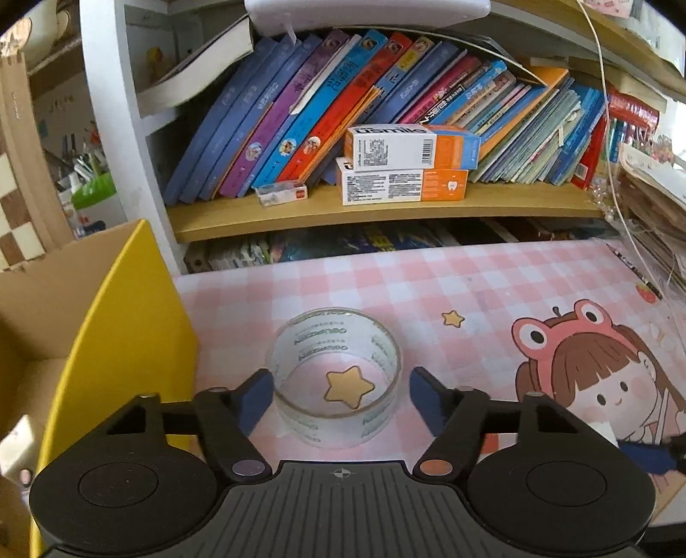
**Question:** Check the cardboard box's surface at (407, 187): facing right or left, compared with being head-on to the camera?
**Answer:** Right.

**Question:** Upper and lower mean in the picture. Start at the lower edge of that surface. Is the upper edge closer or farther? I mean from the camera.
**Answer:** Closer.

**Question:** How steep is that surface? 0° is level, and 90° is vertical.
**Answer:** 90°.

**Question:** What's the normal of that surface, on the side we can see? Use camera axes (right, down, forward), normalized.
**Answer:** [0.15, 0.62, -0.77]

